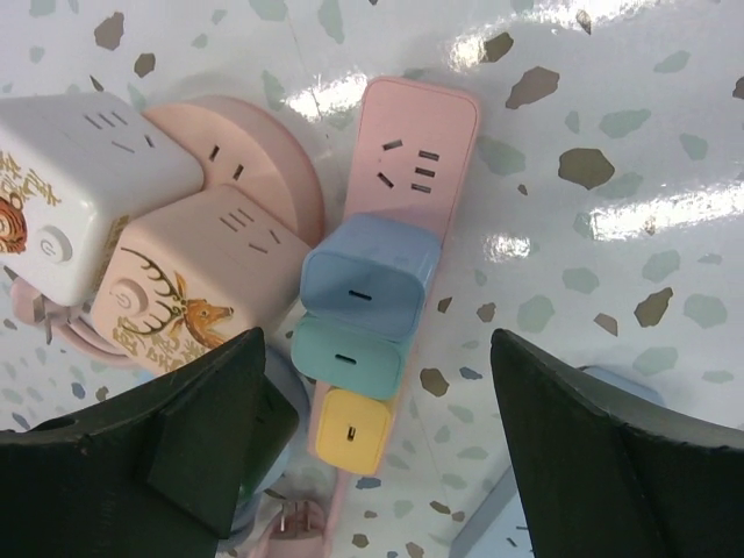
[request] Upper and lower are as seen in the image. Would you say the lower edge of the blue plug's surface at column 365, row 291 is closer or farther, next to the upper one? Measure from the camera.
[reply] farther
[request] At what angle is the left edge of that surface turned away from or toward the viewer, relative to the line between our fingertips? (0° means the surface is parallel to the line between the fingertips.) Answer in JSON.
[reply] {"direction": "away", "degrees": 13}
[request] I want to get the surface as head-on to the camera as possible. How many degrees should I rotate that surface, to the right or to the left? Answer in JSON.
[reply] {"turn": "right", "degrees": 17}
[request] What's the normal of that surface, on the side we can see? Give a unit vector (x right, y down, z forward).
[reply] x=-0.25, y=0.39, z=-0.89
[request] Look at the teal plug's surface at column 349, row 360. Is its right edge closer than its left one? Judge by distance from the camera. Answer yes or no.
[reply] yes
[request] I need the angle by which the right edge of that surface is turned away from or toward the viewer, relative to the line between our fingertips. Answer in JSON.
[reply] {"direction": "toward", "degrees": 14}
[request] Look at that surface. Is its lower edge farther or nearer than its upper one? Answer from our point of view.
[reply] farther
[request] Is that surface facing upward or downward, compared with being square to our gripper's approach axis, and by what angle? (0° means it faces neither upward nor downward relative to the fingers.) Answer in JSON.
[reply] {"direction": "up", "degrees": 25}
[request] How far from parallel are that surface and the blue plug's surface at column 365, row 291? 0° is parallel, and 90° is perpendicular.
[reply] 1°
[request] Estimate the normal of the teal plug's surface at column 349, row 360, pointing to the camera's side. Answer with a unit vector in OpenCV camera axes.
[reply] x=-0.26, y=0.40, z=-0.88
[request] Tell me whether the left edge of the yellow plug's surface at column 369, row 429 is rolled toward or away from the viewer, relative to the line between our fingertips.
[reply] away
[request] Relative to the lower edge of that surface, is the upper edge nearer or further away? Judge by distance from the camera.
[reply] nearer
